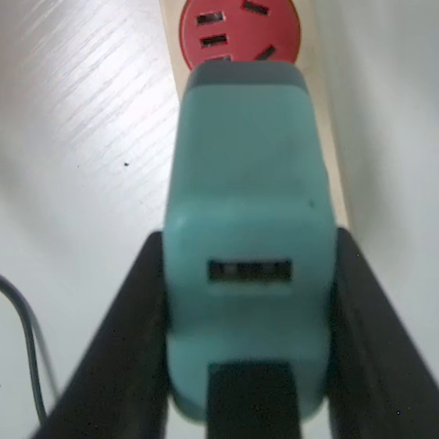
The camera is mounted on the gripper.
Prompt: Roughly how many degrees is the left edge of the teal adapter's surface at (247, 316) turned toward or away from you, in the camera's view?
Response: 0 deg

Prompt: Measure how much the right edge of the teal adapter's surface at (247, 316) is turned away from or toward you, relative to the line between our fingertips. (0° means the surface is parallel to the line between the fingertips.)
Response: 0 deg

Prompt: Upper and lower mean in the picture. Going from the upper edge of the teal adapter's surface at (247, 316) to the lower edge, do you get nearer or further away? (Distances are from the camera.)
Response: further away

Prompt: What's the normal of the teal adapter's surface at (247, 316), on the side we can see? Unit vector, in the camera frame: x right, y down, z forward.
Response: x=-0.05, y=0.51, z=-0.86

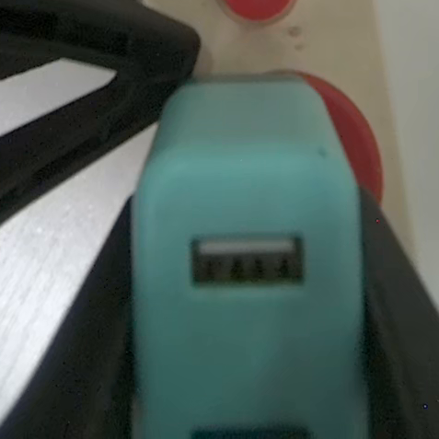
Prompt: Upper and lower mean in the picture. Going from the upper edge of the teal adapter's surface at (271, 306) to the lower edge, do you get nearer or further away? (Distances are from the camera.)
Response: further away

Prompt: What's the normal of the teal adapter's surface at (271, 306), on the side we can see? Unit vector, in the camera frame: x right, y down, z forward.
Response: x=-0.01, y=0.32, z=-0.95

